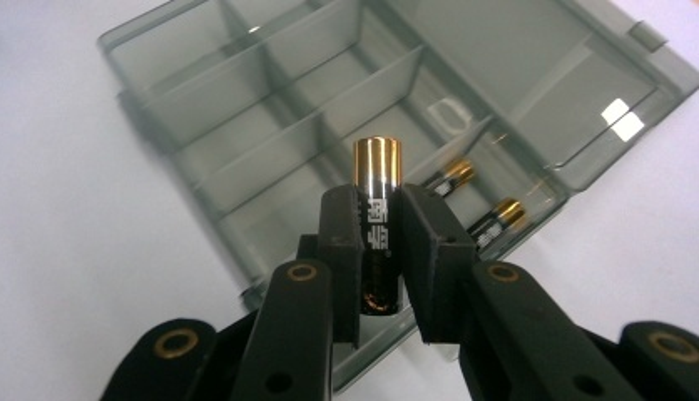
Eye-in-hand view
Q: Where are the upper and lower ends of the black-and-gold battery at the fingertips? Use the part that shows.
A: (376, 137) and (381, 314)
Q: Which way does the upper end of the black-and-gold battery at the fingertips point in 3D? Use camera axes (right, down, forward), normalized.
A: x=-0.02, y=-1.00, z=0.07
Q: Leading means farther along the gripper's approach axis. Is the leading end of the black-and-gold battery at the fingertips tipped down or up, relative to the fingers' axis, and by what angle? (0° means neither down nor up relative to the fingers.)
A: up by 68 degrees
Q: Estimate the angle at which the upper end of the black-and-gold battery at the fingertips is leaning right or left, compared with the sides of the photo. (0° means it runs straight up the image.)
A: left by 1 degree
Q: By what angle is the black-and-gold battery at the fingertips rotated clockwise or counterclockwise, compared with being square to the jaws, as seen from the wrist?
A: counterclockwise by 1 degree
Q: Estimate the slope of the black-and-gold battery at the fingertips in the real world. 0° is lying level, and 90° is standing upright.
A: 13 degrees
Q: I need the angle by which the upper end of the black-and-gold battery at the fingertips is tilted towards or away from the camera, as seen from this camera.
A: 0 degrees
